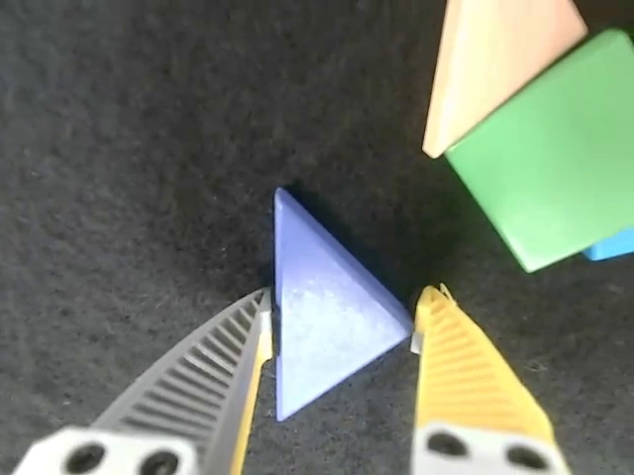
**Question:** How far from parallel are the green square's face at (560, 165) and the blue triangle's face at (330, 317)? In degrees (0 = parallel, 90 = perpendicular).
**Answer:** 4°.

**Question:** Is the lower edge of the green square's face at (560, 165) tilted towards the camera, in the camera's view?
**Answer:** No.

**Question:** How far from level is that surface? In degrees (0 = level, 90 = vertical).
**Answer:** 7°.

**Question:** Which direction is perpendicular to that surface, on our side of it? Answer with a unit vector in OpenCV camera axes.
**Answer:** [-0.06, 0.41, -0.91]

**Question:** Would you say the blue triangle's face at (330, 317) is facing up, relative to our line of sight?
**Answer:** No.

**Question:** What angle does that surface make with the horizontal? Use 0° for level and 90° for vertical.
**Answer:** 5°.

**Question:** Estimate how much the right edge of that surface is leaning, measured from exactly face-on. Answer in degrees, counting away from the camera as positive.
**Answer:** 2

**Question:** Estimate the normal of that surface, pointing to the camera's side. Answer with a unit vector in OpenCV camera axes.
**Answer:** [0.00, 0.39, -0.92]

